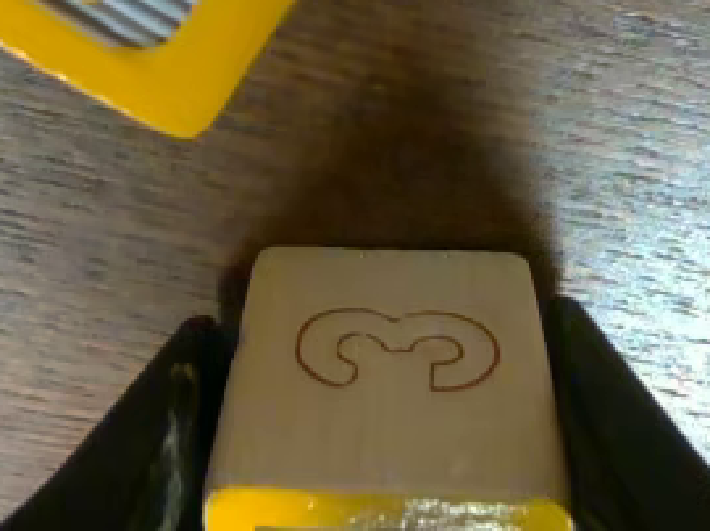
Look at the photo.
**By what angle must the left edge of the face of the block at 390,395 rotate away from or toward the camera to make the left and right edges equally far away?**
Turn it toward the camera by 1°.

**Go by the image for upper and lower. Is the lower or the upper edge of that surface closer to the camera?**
The lower edge.

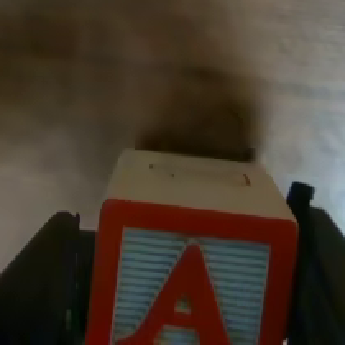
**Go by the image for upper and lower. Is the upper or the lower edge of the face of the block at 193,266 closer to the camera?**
The upper edge.

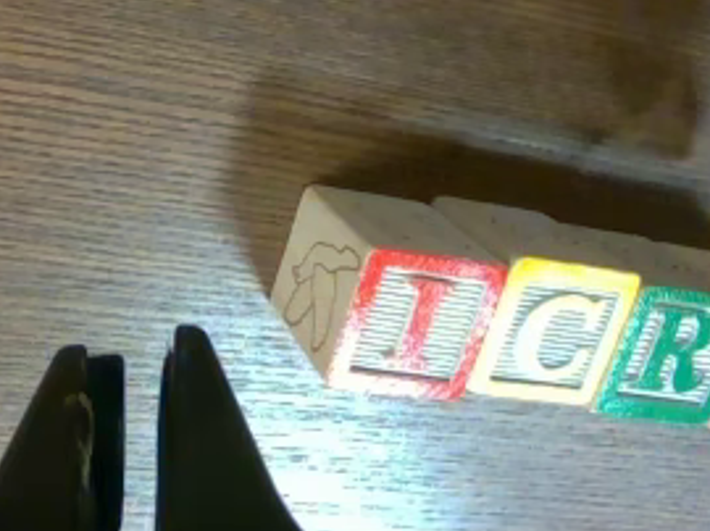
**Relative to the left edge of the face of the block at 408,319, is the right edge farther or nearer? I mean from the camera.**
Farther.

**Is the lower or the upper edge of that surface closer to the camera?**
The upper edge.

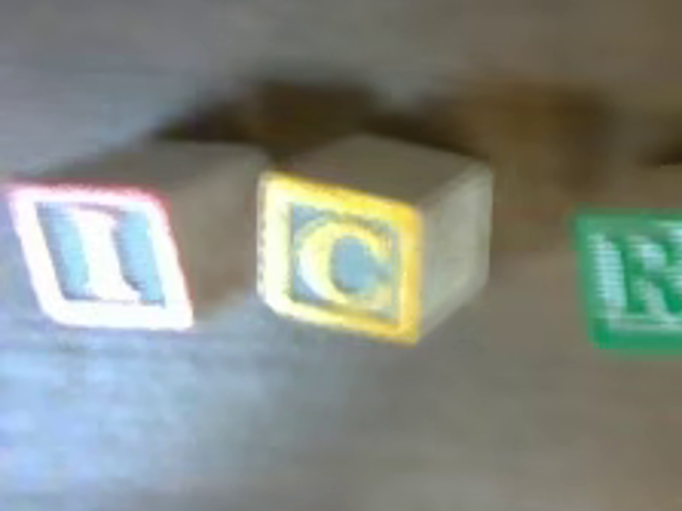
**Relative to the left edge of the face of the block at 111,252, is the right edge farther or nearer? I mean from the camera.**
Nearer.

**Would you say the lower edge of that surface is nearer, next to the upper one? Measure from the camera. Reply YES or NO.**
NO

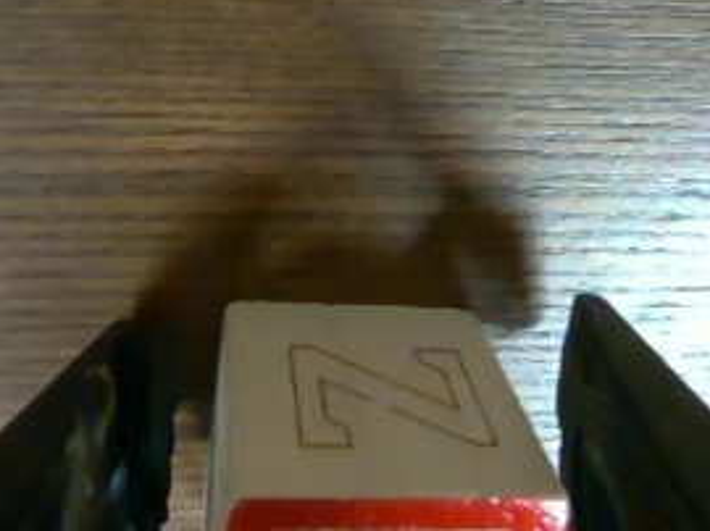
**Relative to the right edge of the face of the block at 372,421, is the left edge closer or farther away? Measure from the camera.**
Closer.

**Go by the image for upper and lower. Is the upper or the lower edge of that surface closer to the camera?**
The lower edge.

